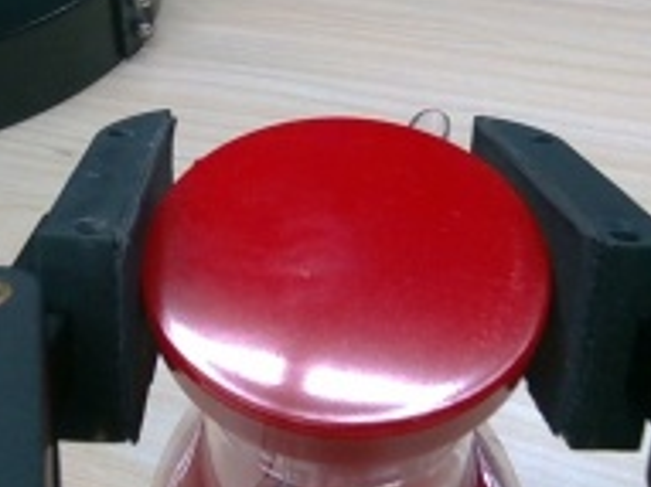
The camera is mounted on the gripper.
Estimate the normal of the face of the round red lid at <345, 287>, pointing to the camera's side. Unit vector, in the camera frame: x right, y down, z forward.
x=0.06, y=-0.67, z=-0.74

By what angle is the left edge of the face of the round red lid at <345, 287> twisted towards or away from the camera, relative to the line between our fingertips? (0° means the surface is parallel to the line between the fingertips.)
1° away

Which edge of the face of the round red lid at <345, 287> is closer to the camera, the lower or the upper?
lower

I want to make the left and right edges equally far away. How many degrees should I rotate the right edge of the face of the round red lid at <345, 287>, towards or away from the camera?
turn it 6° towards the camera

